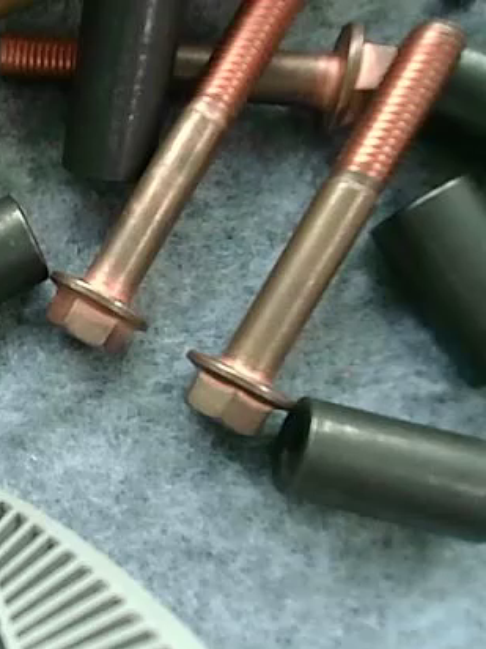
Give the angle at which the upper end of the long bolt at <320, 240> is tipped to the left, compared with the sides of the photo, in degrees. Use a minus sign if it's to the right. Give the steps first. Ends: upper <447, 23>; lower <213, 419>
Result: -31
